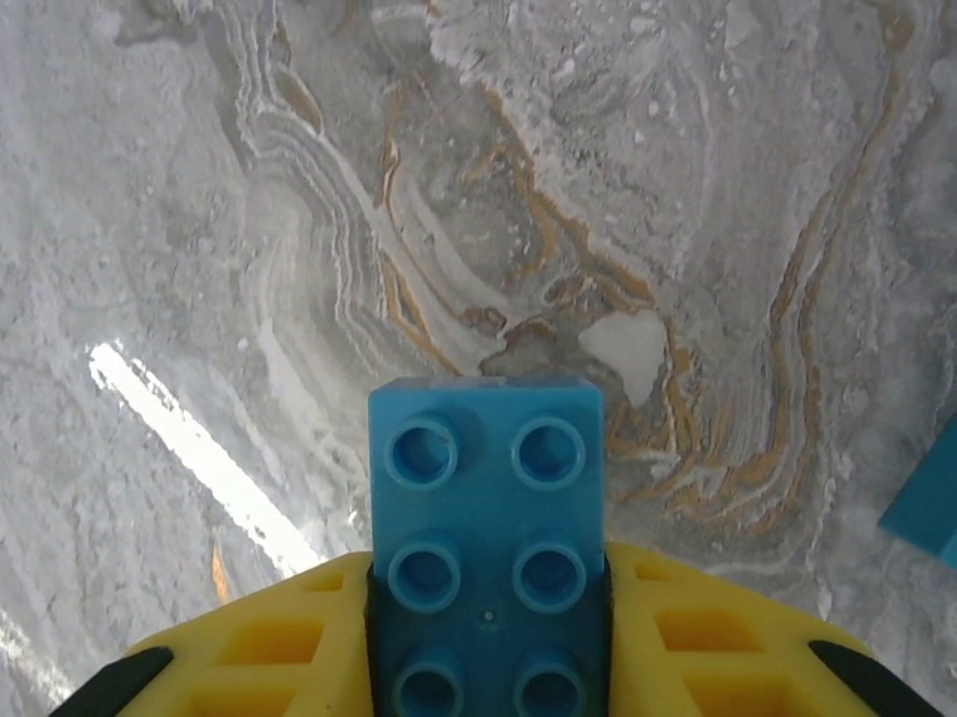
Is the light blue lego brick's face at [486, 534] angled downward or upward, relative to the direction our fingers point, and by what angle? upward by 22°
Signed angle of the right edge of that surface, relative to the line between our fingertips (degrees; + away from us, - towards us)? -1
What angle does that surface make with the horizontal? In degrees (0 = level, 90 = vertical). 2°
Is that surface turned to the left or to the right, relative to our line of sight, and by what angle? to the left by 1°
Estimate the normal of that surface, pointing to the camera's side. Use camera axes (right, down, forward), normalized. x=-0.03, y=0.05, z=-1.00
